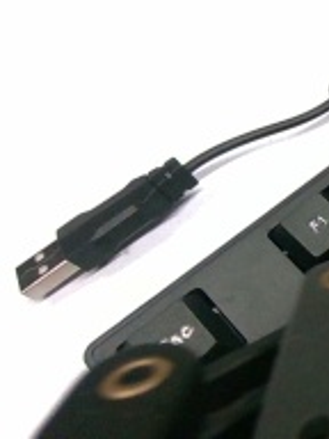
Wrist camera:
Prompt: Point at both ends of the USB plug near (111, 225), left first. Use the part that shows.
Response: (20, 290) and (186, 170)

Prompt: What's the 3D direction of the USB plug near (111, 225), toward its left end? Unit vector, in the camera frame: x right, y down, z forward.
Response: x=-0.75, y=0.66, z=0.07

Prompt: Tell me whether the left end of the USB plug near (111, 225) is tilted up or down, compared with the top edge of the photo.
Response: down

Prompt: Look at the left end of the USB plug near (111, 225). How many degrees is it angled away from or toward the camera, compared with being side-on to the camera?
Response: away from the camera by 8°

